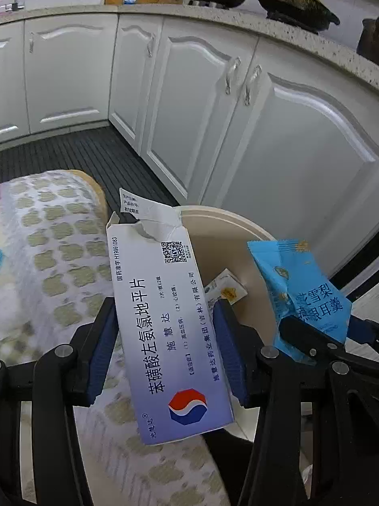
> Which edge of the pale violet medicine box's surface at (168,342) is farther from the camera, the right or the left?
right
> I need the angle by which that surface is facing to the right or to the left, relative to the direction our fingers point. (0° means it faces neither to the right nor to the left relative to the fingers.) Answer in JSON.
{"direction": "right", "degrees": 13}
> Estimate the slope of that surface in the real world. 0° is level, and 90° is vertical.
11 degrees
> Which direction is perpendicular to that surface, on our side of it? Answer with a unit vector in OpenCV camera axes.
(0.27, -0.40, -0.88)
